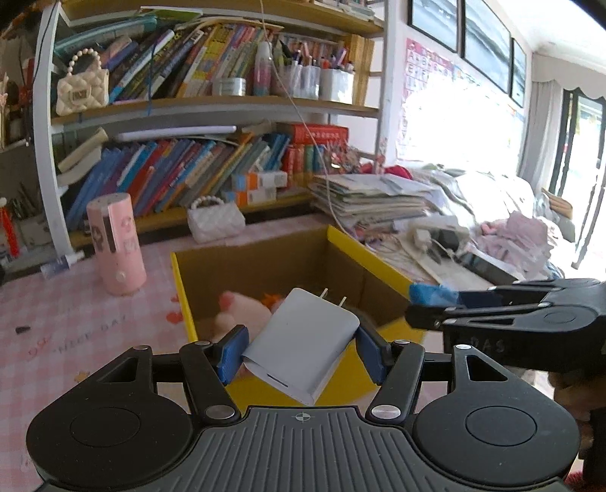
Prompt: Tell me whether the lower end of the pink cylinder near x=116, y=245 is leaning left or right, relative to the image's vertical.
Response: Right

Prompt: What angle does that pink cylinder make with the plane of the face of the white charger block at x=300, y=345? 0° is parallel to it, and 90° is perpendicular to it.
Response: 68 degrees

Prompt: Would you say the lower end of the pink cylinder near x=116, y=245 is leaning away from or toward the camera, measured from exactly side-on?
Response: Away

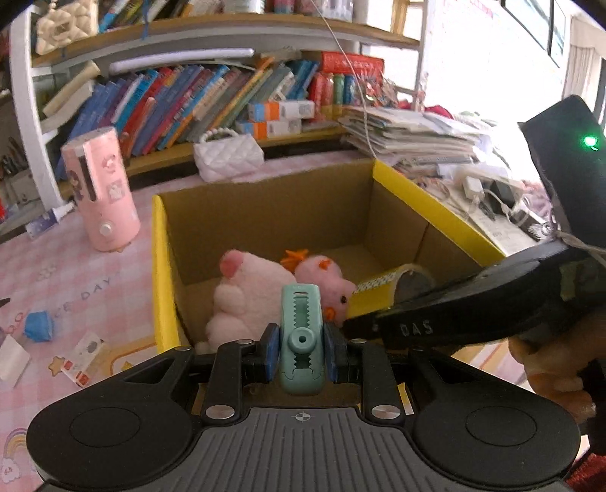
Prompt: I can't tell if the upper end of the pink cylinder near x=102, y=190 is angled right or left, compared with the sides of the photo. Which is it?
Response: Left

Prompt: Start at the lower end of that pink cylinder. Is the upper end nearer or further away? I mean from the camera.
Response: Nearer

